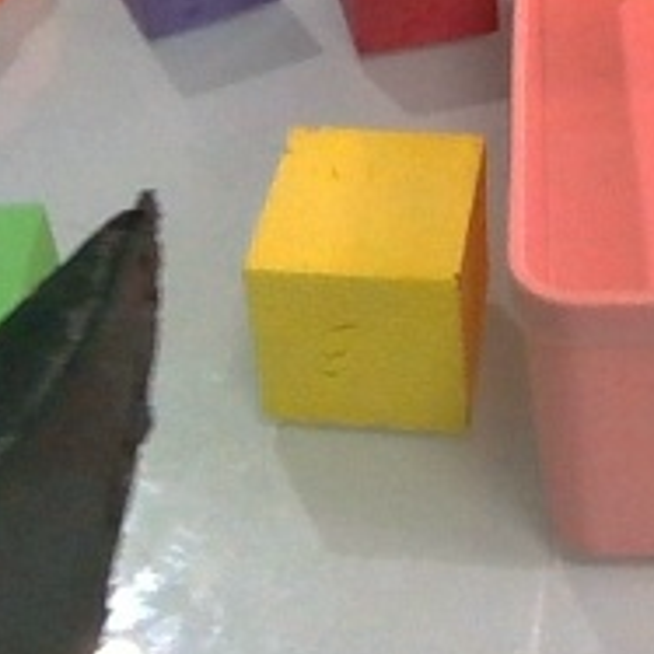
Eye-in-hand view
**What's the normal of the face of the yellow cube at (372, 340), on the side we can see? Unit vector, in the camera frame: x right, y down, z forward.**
x=-0.20, y=0.74, z=-0.64

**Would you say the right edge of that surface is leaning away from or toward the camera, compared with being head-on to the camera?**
toward the camera

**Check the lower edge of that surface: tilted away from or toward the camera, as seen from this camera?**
away from the camera

